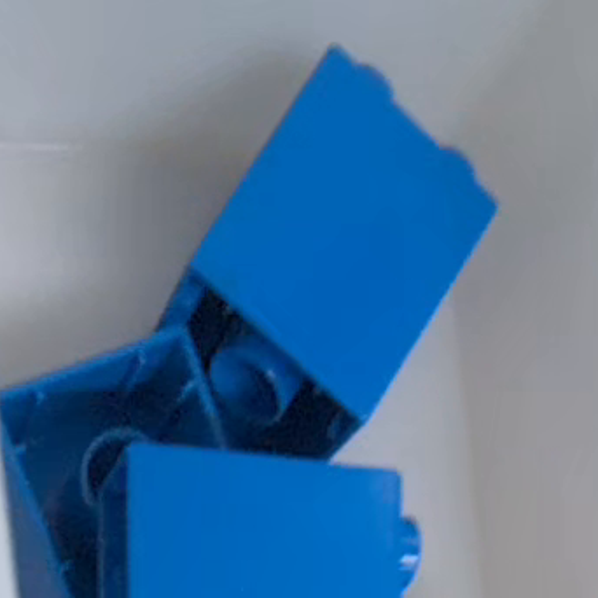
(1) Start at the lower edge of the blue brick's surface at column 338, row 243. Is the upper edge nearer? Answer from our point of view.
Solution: no
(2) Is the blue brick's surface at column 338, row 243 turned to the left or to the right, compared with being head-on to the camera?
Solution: right
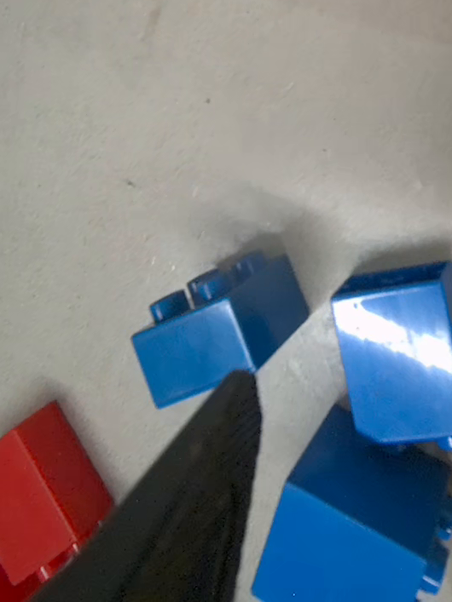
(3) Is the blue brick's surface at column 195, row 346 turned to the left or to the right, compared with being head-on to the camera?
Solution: left
